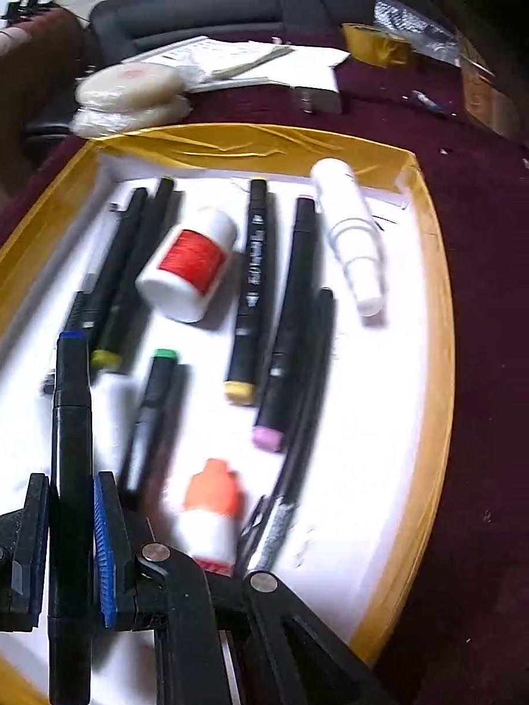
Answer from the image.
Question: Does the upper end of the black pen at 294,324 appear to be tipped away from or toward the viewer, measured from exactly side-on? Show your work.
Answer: Ends: upper 307,197; lower 262,449
Axis, lower to upper (right, down, forward): (0.24, -0.85, 0.47)
Result: away

